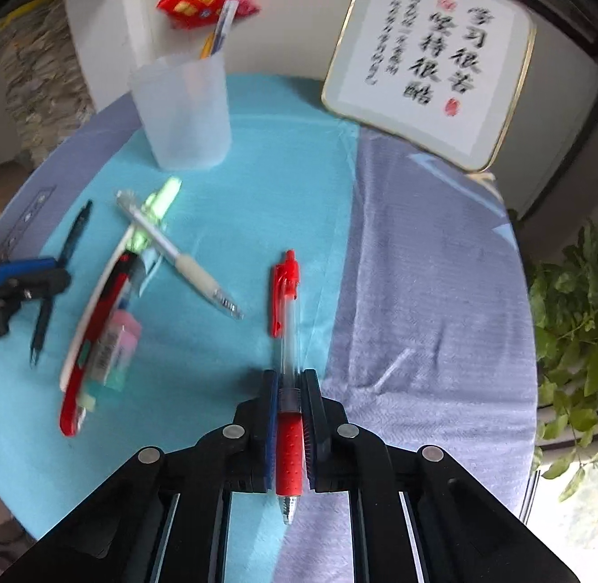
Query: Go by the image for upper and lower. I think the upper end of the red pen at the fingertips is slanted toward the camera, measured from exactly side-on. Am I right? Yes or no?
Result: no
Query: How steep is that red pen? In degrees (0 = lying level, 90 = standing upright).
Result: 8 deg
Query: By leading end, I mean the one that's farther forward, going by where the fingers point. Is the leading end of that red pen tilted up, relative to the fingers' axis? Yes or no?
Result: yes
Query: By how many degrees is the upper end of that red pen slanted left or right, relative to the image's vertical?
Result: left by 2 deg
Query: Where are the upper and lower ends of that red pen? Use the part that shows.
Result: (283, 250) and (293, 523)
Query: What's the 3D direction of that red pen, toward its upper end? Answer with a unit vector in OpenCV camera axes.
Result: (-0.06, -0.80, 0.59)
